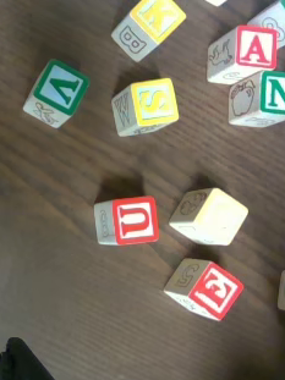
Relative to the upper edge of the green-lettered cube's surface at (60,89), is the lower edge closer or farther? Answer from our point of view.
closer
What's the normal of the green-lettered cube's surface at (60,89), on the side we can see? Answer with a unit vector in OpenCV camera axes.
(0.46, -0.11, -0.88)
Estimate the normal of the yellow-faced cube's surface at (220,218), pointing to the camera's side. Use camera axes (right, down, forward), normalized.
(0.42, -0.04, -0.91)
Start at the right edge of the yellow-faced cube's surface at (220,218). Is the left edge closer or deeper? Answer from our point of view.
closer
